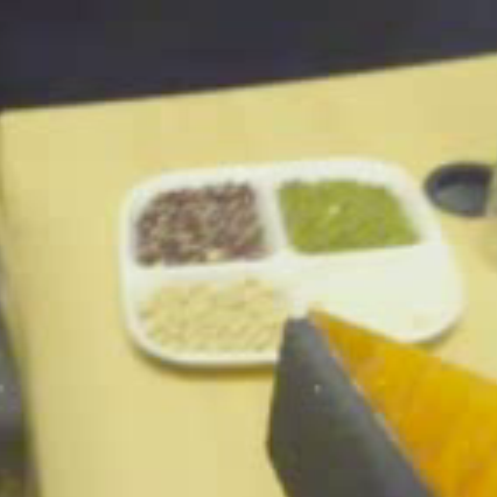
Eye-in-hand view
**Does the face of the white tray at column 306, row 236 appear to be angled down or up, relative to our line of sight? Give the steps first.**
Normal (right, down, forward): x=0.05, y=-0.74, z=-0.67
Result: up

